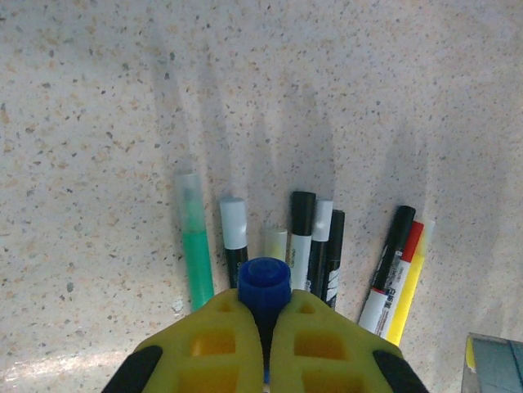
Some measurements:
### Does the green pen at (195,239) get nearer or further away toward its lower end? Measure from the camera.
further away

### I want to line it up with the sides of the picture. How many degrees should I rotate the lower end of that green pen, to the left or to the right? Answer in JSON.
{"turn": "left", "degrees": 8}

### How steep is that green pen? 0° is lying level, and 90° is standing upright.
1 degree

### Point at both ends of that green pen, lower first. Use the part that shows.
(205,308) and (186,172)

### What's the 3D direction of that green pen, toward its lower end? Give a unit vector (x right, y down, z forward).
x=0.08, y=0.97, z=0.22

